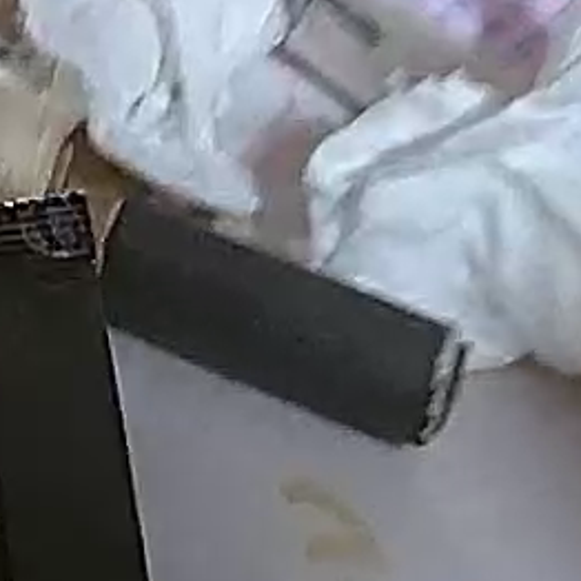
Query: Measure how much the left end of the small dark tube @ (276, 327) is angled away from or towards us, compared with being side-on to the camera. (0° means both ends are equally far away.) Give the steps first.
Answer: Ends: left (101, 249); right (451, 405)
Axis, right to left (right, down, forward): x=-0.91, y=-0.40, z=0.04
Result: away from us by 2 degrees
